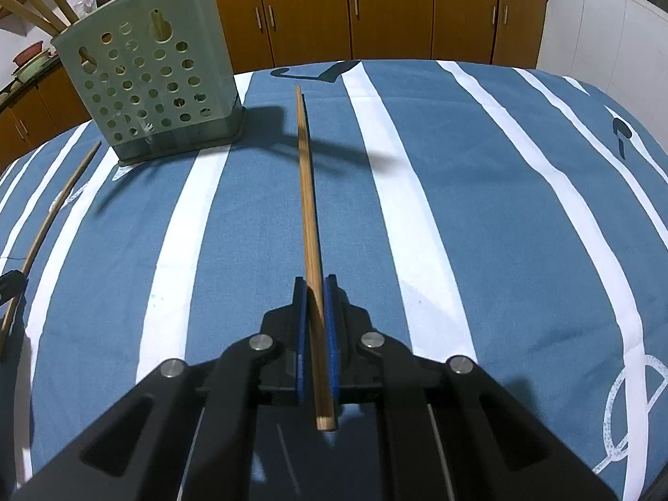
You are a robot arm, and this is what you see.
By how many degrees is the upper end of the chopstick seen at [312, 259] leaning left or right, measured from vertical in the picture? 4° left
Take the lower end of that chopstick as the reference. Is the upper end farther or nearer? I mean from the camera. farther
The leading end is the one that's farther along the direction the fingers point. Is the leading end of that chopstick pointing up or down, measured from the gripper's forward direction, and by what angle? 31° up
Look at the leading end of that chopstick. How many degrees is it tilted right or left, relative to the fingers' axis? 4° left
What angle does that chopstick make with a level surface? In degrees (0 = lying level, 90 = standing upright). 4°
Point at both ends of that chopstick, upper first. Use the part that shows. [300, 85] and [326, 430]
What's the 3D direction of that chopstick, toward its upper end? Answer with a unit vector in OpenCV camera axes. x=-0.11, y=-0.79, z=0.60
